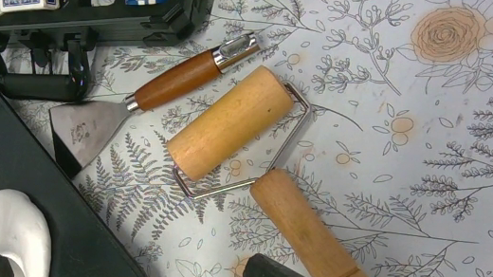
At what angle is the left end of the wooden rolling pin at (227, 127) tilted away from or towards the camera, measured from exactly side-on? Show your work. Ends: left (177, 165); right (282, 85)
Axis, right to left (right, down, forward): (-0.80, 0.60, 0.00)
Result: 1 degree away
